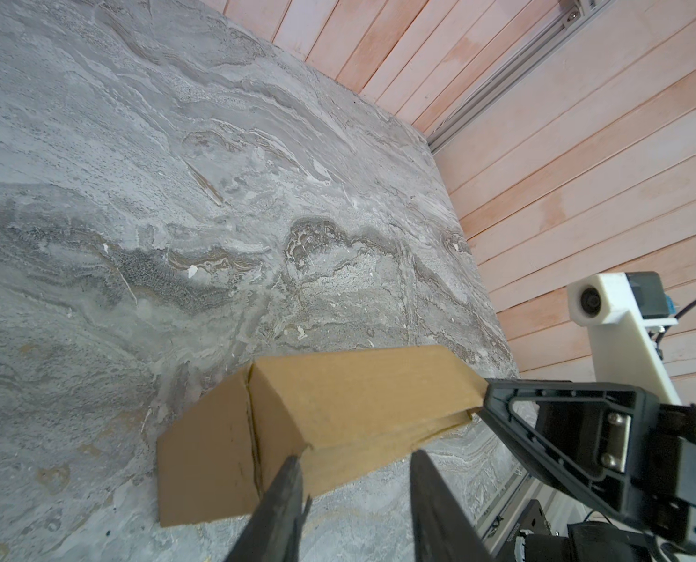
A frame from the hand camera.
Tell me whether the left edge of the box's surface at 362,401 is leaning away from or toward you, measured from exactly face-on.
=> Toward.
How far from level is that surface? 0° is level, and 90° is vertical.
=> 35 degrees.
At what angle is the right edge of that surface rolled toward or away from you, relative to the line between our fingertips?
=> Away by 24 degrees.
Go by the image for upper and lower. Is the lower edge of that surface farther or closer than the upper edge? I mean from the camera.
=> Closer.
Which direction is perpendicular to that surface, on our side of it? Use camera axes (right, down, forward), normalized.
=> (0.39, -0.85, -0.35)
